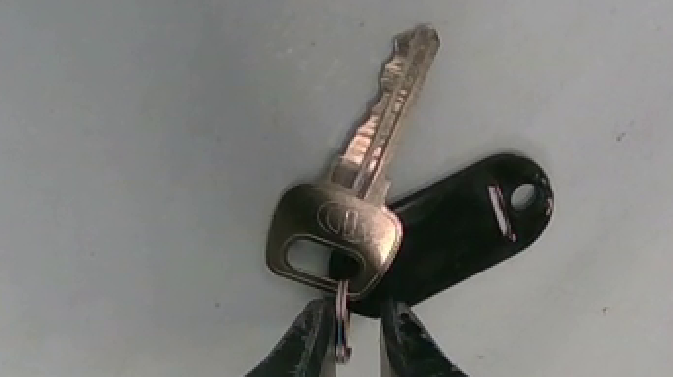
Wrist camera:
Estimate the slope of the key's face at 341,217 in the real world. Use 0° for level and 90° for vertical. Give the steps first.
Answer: Normal (right, down, forward): (0.18, 0.19, -0.96)
Up: (0.28, 0.36, -0.89)
Result: 12°
